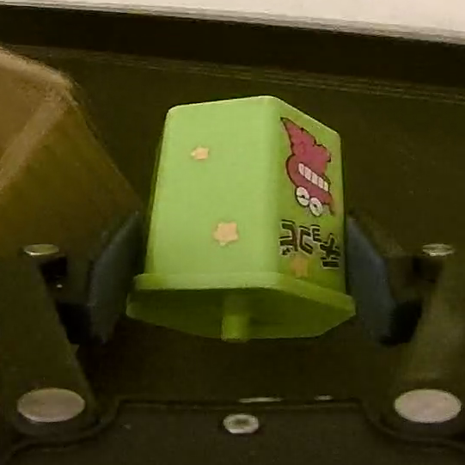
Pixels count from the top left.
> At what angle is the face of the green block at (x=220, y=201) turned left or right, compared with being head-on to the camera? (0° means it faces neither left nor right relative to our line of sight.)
Left by 21 deg.
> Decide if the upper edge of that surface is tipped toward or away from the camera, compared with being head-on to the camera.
Away.
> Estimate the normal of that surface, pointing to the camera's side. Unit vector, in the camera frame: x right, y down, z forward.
(-0.30, -0.46, -0.84)
